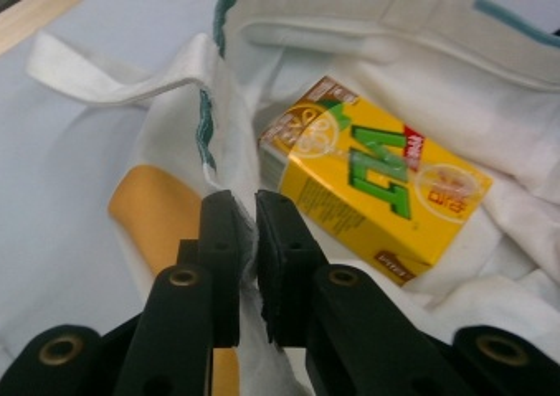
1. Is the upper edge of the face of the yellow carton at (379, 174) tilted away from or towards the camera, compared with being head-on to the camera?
Away
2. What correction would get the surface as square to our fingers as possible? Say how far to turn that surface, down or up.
Turn it down by 44°
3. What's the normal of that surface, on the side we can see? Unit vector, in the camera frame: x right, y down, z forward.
x=0.19, y=-0.44, z=-0.88
